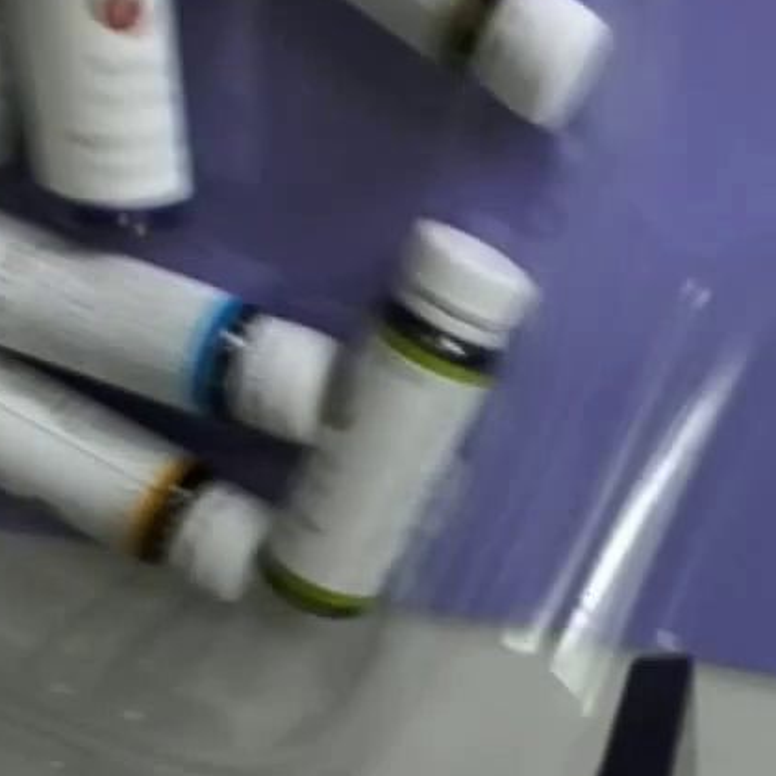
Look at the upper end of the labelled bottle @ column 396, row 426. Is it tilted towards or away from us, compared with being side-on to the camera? towards
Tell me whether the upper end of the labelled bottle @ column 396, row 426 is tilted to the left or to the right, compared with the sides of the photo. right
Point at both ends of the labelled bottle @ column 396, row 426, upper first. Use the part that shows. column 484, row 243 and column 308, row 612
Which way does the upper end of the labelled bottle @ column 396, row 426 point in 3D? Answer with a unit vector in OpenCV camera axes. (0.40, -0.86, -0.32)
